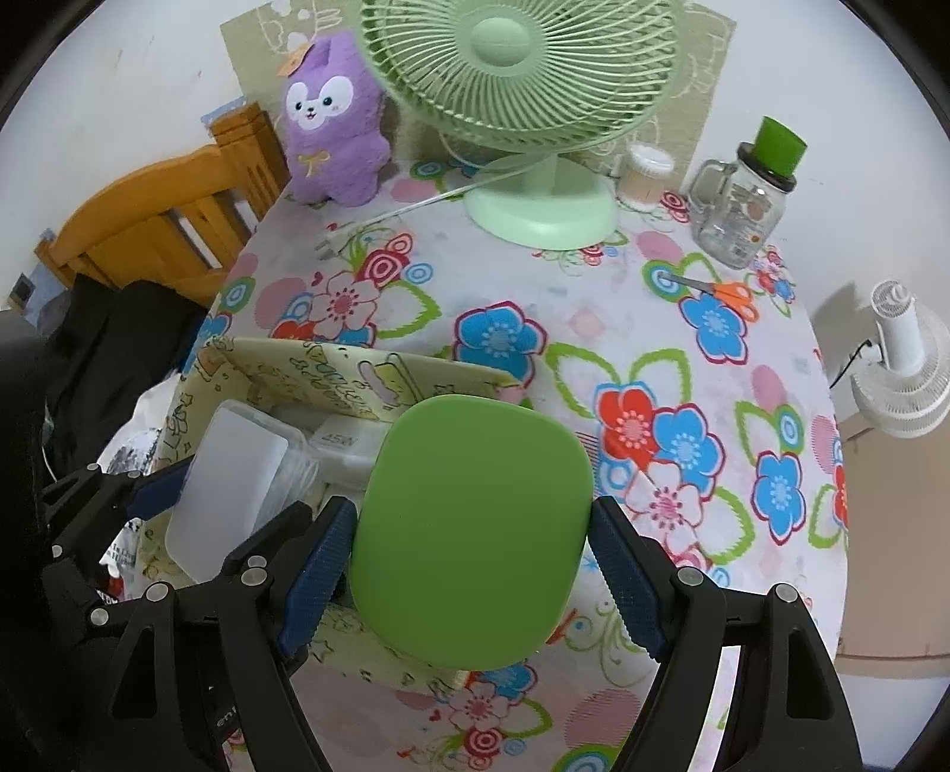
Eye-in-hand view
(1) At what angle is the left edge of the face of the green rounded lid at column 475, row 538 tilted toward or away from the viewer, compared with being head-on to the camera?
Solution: Away from the viewer by 1°
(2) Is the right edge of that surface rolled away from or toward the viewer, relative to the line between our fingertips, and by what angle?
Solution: Toward the viewer by 2°
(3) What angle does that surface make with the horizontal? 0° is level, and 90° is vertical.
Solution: 6°
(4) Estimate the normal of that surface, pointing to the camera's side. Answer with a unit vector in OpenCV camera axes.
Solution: [-0.02, -0.33, -0.94]
